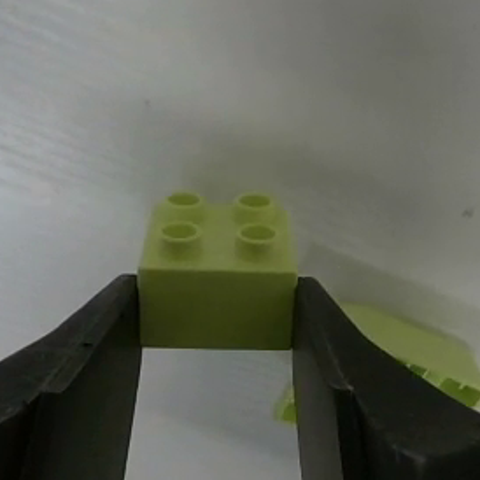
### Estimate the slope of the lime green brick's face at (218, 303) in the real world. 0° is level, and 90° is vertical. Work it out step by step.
Normal (right, down, forward): [0.04, 0.49, -0.87]
Up: [0.03, 0.44, -0.90]
Result: 4 degrees.

